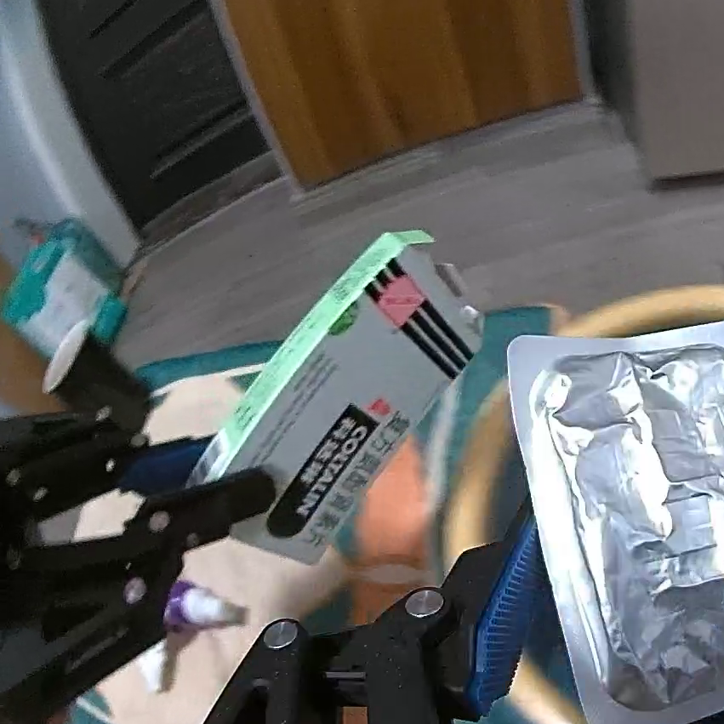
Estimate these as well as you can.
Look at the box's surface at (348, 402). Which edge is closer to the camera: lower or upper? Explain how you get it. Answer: Normal (right, down, forward): (0.38, 0.43, -0.82)
Result: Upper
